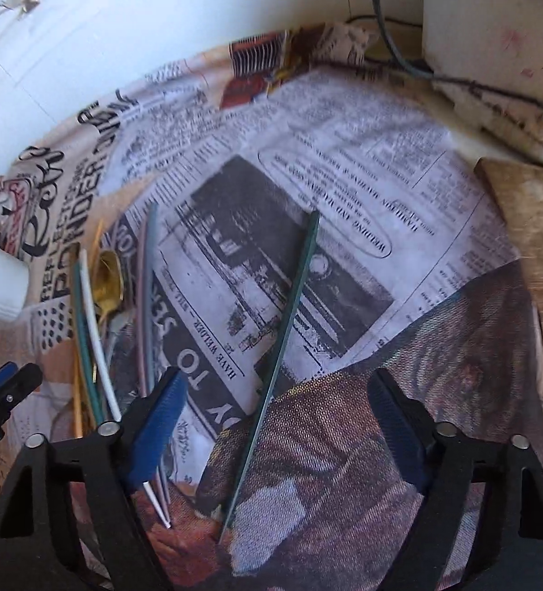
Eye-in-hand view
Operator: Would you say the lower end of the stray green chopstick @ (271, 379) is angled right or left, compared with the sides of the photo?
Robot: Left.
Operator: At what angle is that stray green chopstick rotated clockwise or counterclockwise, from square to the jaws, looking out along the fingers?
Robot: 18 degrees clockwise.
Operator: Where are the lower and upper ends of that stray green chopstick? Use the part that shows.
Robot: (220, 542) and (317, 211)
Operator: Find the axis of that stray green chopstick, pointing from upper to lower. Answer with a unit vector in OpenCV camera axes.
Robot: x=-0.28, y=0.94, z=-0.21
